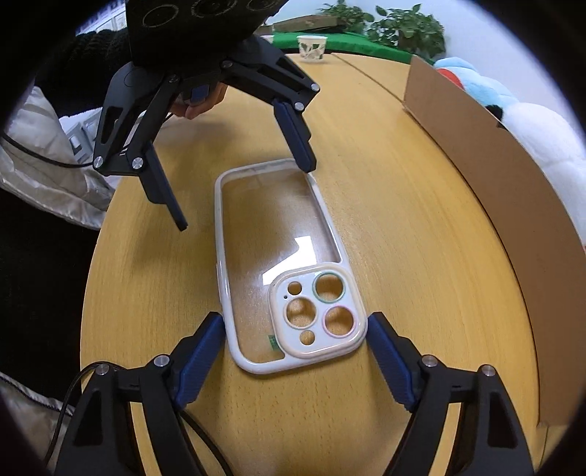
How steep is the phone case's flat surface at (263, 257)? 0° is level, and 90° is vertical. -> 1 degree.
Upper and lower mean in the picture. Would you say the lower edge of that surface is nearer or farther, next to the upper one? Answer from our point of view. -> Nearer.
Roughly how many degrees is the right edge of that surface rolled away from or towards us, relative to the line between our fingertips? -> 0 degrees.
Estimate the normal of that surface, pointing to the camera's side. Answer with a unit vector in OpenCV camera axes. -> (0.00, -0.53, -0.85)
